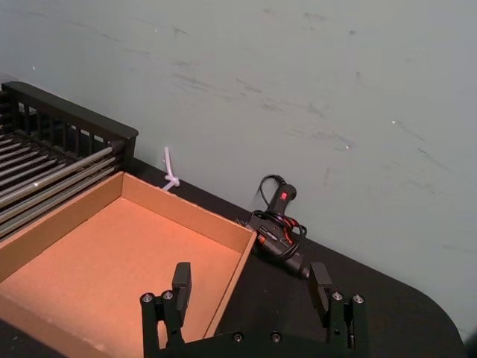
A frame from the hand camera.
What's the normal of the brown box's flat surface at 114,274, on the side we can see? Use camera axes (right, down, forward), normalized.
(0.28, -0.83, -0.48)
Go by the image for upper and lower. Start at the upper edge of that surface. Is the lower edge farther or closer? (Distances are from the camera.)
closer
